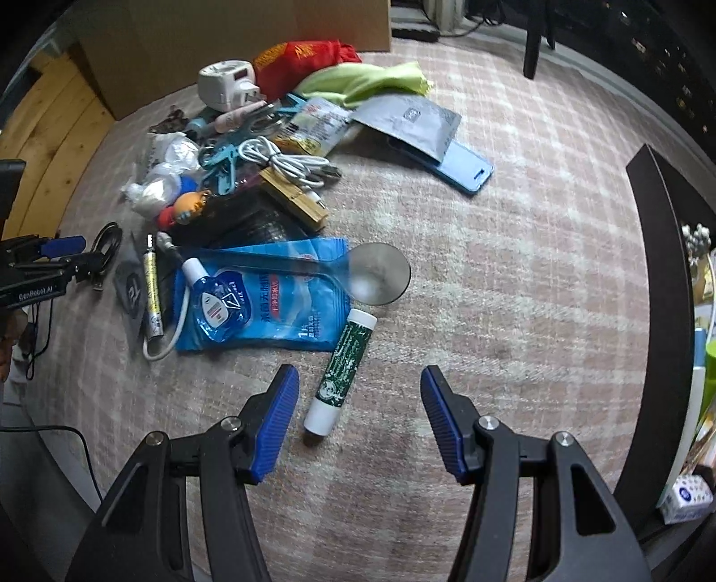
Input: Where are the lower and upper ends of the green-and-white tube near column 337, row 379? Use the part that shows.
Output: column 309, row 445 and column 366, row 312
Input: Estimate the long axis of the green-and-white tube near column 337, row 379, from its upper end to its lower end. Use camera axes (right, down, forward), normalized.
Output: (-0.38, 0.90, -0.21)
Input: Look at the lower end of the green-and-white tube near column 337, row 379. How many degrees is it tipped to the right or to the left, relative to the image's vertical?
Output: Left by 23 deg.
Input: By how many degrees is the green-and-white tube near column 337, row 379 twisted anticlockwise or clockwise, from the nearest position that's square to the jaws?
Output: Clockwise by 25 deg.
